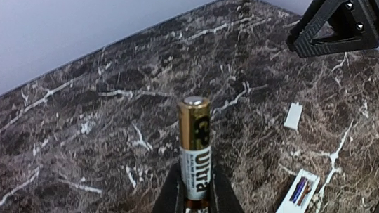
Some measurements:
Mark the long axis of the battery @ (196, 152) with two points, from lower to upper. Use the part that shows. (196, 209) and (196, 96)
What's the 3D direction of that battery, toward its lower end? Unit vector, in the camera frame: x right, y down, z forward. x=0.02, y=0.91, z=0.41
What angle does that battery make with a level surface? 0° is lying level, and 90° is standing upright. 66 degrees.
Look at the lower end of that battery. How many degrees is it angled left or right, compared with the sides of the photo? 0 degrees.
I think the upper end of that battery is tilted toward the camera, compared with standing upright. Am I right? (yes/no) No.
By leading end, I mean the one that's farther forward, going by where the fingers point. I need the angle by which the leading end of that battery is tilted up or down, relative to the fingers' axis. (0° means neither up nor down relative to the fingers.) Up by 76 degrees.
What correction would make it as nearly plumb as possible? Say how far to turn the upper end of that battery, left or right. Turn it left by 4 degrees.
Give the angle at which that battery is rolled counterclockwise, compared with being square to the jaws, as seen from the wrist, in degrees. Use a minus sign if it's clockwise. 0
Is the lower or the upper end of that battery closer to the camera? The upper end.
